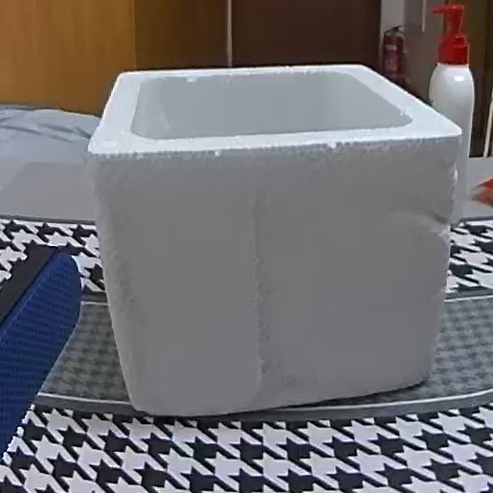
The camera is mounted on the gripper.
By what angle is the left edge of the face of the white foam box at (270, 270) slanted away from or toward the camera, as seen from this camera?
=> 11 degrees toward
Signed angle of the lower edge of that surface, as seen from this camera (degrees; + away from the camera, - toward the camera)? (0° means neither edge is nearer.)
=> 31
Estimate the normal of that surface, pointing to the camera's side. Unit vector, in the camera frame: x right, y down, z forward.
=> [0.13, 0.48, -0.87]
